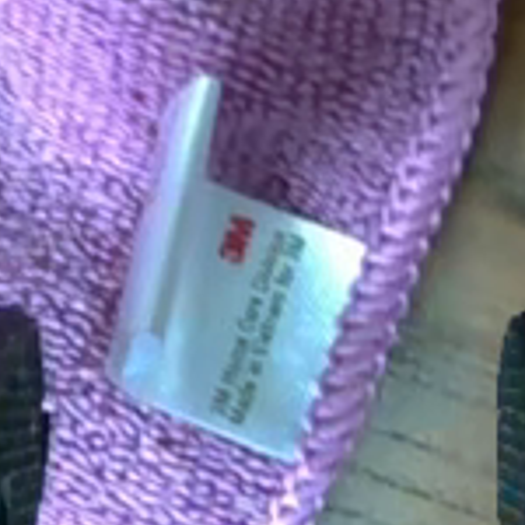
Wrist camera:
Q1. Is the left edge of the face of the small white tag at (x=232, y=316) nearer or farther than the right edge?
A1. farther

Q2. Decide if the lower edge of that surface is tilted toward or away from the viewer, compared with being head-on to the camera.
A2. away from the viewer

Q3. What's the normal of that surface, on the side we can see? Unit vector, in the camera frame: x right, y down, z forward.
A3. [-0.18, 0.45, -0.87]

